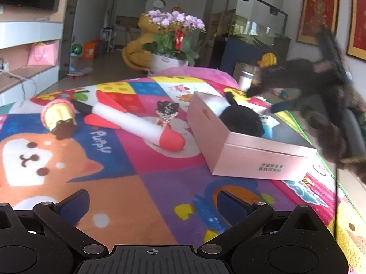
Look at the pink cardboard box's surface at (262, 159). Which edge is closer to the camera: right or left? Left.
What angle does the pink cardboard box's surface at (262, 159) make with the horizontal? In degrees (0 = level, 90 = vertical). 88°.
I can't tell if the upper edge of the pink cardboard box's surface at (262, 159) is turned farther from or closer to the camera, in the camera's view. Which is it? Closer.
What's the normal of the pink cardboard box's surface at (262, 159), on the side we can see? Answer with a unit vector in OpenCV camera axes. [0.15, 0.52, -0.84]
